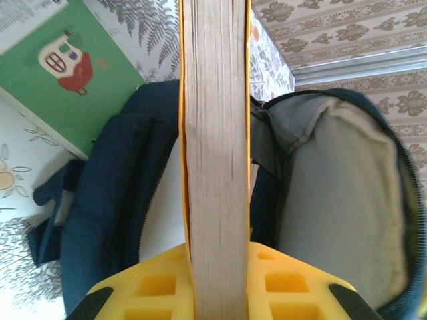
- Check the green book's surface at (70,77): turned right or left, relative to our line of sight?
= right
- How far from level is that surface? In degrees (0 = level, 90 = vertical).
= 0 degrees
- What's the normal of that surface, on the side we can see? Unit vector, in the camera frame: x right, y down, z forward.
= x=0.85, y=0.01, z=-0.52
